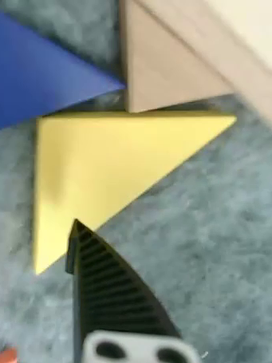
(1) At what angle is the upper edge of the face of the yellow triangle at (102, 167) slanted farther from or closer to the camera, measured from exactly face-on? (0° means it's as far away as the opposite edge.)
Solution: 27 degrees closer to the camera.
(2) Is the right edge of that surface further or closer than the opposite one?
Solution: Further.
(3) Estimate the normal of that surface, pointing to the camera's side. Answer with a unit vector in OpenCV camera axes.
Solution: [0.35, 0.48, -0.81]
